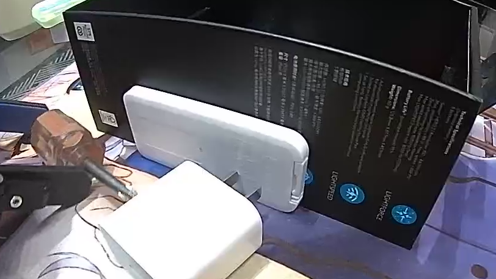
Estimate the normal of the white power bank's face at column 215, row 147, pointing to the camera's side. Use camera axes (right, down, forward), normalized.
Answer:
[-0.48, 0.54, -0.69]
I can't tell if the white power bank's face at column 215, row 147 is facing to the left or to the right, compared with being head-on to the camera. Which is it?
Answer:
To the left.
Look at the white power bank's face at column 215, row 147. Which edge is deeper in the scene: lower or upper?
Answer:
The lower edge.
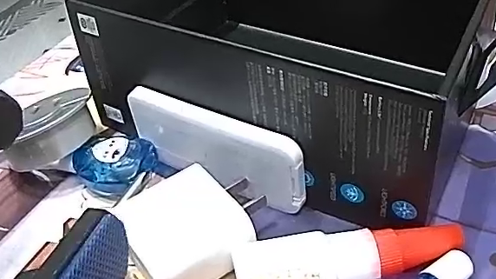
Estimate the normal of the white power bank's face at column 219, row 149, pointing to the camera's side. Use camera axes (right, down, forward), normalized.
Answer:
[-0.53, 0.60, -0.60]
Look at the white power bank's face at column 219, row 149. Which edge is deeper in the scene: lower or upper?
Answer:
The lower edge.
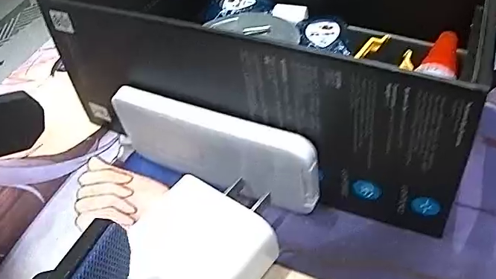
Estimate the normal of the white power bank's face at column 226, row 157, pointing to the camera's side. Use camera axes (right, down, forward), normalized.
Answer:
[-0.46, 0.68, -0.57]
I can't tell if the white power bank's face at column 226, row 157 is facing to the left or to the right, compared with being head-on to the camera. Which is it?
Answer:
To the left.
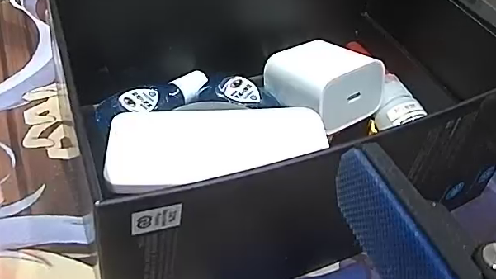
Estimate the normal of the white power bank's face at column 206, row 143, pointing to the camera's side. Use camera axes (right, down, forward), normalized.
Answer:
[0.09, -0.67, -0.74]
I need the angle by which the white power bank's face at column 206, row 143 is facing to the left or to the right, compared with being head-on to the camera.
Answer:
To the right by 3°.
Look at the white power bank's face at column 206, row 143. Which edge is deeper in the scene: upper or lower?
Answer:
The upper edge.
